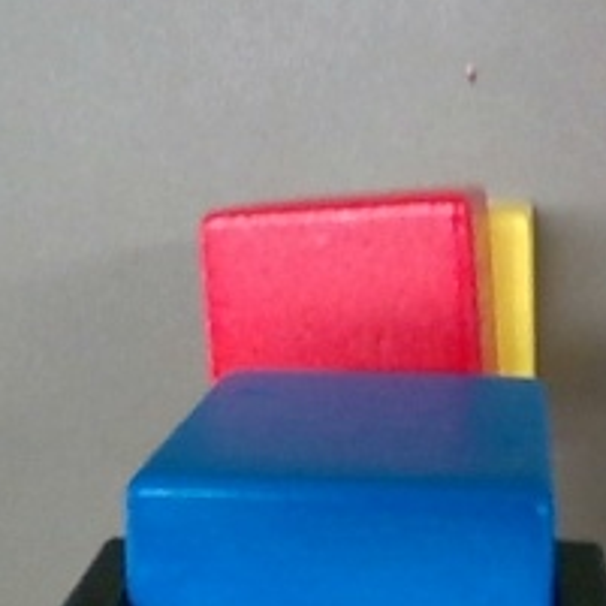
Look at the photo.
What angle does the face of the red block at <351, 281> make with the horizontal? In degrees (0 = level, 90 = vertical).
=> 4 degrees.
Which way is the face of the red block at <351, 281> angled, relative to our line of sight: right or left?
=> Left.
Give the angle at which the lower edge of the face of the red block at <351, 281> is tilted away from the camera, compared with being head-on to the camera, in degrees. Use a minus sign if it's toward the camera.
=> 11
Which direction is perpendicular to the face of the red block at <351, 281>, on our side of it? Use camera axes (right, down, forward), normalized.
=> x=-0.23, y=0.21, z=-0.95
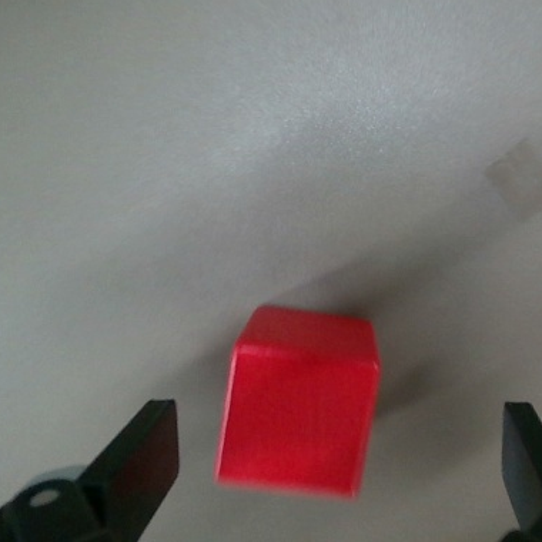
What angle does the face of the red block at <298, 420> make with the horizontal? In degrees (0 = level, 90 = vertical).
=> 1 degree.
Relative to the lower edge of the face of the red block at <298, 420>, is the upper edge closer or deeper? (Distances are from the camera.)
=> Closer.
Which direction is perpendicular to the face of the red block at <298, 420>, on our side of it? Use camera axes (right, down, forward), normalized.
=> x=-0.11, y=0.19, z=-0.98
